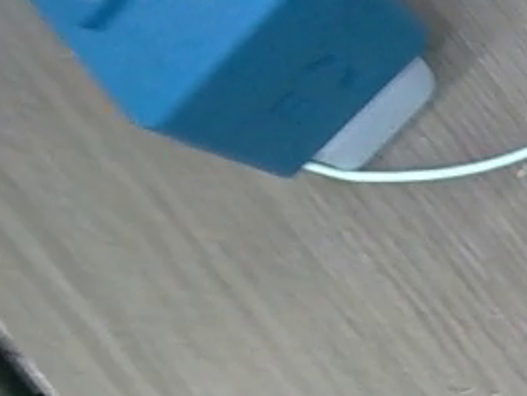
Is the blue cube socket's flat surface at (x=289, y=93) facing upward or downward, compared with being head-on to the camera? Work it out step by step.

Normal (right, down, forward): x=0.55, y=0.71, z=-0.44
Result: down

